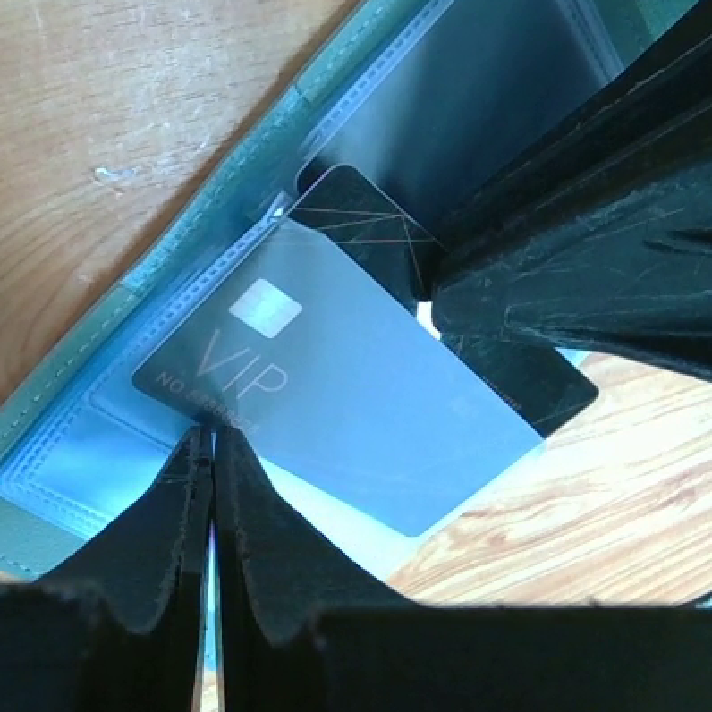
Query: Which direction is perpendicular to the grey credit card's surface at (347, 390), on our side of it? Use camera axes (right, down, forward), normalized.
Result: (0.32, 0.54, -0.78)
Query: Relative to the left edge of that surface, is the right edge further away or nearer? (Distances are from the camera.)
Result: Further away
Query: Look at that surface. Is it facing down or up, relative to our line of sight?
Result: Down
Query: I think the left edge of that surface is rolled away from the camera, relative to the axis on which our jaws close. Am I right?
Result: No
